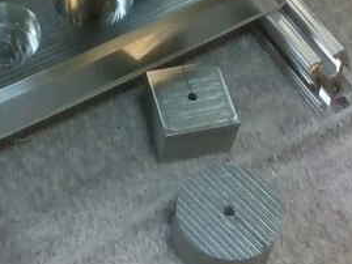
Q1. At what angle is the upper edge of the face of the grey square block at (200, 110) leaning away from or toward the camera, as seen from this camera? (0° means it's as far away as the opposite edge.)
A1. 32 degrees away.

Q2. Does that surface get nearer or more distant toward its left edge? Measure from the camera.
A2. Nearer.

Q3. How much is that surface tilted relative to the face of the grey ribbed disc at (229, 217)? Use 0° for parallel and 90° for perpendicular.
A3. 2 degrees.

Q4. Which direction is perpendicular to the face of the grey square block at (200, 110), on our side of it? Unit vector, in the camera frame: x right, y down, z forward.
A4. (0.11, -0.50, -0.86)

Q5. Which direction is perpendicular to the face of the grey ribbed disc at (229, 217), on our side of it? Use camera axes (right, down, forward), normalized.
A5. (0.07, -0.50, -0.86)

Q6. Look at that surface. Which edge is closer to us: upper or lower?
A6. Lower.

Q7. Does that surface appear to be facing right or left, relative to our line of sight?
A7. Right.

